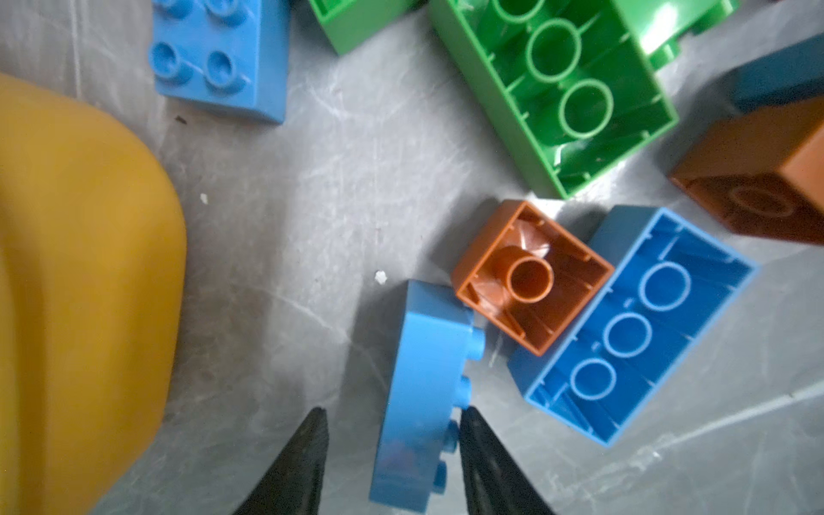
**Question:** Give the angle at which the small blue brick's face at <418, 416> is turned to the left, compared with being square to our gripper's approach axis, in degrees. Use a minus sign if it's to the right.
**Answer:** 6

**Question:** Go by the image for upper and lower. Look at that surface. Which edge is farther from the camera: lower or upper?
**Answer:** lower

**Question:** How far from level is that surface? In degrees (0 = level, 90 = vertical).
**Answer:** 2°

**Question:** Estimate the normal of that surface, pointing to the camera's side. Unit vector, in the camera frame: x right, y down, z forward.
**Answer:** x=-0.04, y=0.23, z=-0.97

